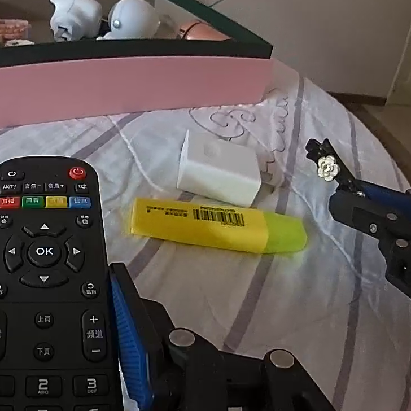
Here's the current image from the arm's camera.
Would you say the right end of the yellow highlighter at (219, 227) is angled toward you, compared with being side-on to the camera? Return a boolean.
False
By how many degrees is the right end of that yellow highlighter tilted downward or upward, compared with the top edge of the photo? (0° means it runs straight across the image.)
Downward by 7°
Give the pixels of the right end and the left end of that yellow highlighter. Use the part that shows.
(307, 237) and (131, 215)
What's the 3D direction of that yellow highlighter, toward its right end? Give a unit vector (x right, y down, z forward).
(0.96, 0.13, 0.24)
